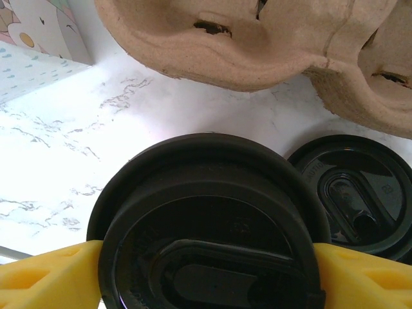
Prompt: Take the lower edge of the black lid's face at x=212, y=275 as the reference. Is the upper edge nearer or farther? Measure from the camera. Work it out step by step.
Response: Normal (right, down, forward): (-0.05, 0.15, -0.99)
Result: nearer

